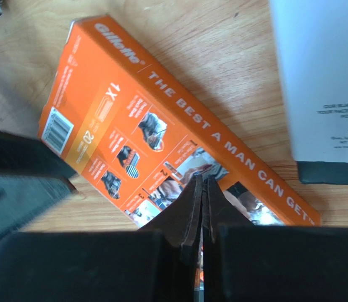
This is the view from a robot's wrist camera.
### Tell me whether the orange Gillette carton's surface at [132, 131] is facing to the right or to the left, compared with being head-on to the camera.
Left.

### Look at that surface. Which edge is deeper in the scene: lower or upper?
Lower.

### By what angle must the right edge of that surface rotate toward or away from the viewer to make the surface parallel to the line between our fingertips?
Turn it away from the viewer by 22°.

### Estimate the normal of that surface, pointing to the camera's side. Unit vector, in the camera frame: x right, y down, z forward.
x=-0.46, y=0.50, z=-0.73

